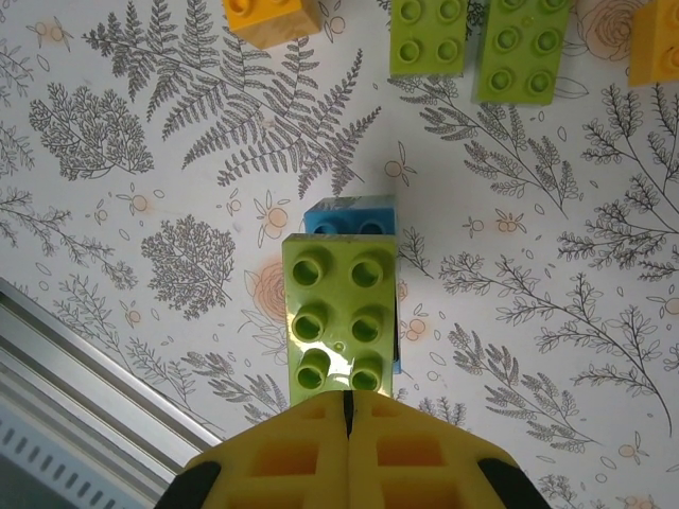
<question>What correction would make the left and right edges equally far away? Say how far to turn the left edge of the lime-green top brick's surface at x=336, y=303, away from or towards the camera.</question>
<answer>turn it towards the camera by 7 degrees</answer>
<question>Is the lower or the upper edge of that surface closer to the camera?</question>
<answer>the upper edge</answer>
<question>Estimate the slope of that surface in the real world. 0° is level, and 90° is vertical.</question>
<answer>7 degrees</answer>
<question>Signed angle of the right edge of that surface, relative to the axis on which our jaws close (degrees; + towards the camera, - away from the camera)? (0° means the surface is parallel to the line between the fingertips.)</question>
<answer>6</answer>
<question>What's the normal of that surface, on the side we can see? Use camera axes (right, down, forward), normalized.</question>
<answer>[-0.11, 0.16, -0.98]</answer>
